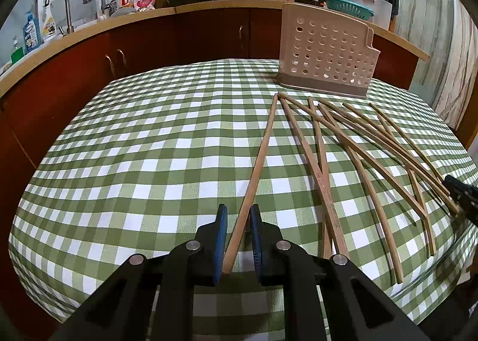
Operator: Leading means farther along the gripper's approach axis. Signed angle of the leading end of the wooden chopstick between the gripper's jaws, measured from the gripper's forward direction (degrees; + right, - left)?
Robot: 18
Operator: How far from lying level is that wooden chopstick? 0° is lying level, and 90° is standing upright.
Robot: 1 degree
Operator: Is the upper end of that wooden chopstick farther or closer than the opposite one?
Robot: farther
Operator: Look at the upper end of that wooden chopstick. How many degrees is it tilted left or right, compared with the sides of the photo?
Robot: 17 degrees right
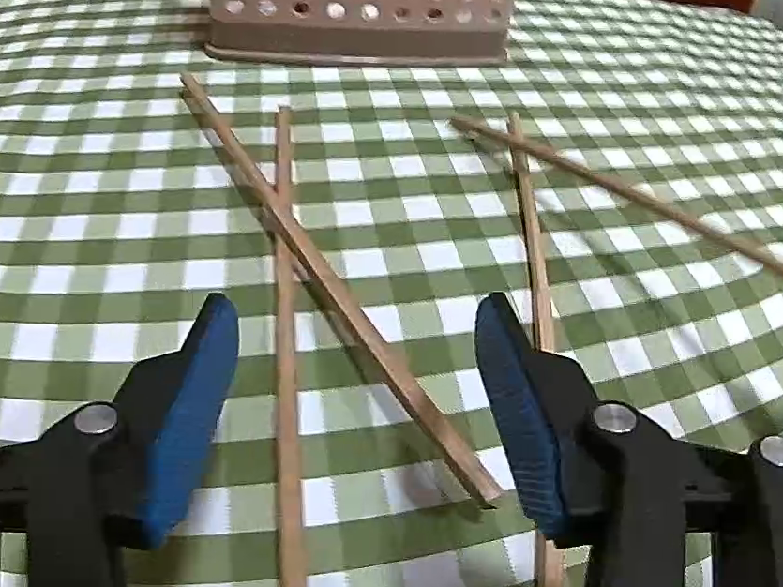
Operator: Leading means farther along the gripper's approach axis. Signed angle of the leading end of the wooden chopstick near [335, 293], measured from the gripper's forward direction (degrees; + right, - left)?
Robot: -32
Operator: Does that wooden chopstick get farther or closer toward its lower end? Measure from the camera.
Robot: closer
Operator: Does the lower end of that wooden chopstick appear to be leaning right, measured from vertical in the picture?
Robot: yes
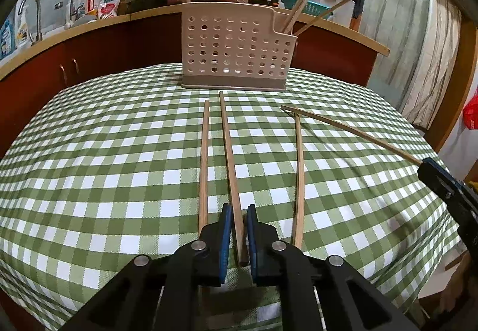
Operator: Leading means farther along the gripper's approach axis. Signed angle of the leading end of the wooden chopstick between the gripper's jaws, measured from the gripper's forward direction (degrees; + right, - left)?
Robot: -8
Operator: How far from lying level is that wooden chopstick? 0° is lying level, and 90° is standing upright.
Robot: 0 degrees
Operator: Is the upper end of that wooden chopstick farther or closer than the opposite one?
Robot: farther
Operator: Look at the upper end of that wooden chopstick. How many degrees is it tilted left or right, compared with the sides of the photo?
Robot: 8 degrees left
